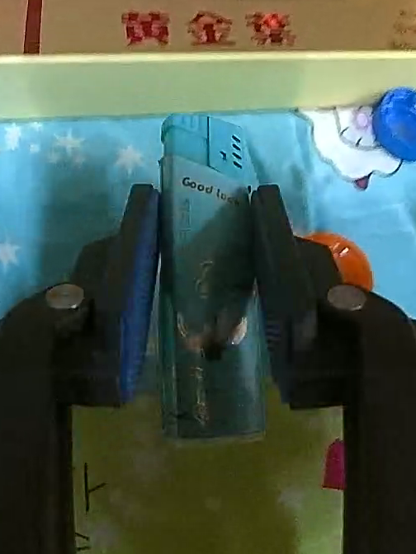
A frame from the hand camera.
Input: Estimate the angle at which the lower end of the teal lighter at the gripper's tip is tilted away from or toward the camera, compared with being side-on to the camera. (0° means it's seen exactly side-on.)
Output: 13° toward.
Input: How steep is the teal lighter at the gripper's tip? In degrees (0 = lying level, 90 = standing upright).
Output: 6°.
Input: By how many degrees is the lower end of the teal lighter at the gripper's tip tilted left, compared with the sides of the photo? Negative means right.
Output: -2
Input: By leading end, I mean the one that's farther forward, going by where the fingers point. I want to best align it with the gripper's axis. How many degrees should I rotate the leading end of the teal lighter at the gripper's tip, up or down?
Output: Turn it 39° down.
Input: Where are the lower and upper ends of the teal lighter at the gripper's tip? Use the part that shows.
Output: (216,439) and (203,114)
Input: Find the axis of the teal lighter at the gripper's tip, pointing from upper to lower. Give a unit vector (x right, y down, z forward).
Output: [0.04, 0.98, -0.21]
